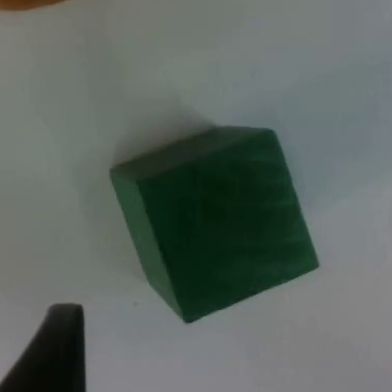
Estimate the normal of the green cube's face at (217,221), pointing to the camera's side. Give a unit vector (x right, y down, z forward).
(0.25, 0.08, -0.97)
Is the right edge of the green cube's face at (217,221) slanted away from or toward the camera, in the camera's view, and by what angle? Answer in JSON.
{"direction": "away", "degrees": 16}
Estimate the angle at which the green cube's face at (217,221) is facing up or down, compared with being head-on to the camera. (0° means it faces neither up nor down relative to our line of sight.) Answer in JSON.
{"direction": "down", "degrees": 7}
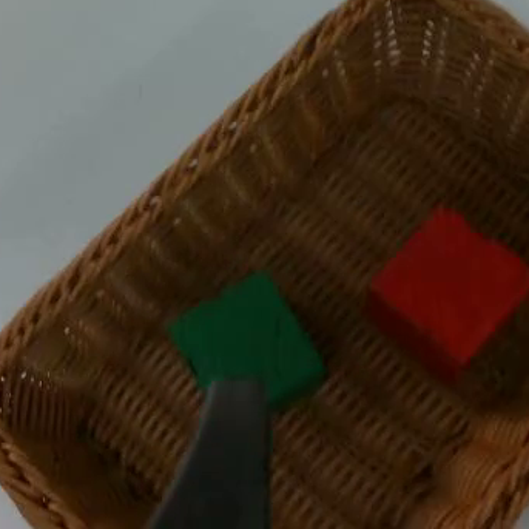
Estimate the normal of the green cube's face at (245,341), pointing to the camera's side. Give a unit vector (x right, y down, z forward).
(-0.03, -0.30, -0.95)
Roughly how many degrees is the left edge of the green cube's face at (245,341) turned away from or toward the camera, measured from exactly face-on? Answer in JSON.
{"direction": "away", "degrees": 3}
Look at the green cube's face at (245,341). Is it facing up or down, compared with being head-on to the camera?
up
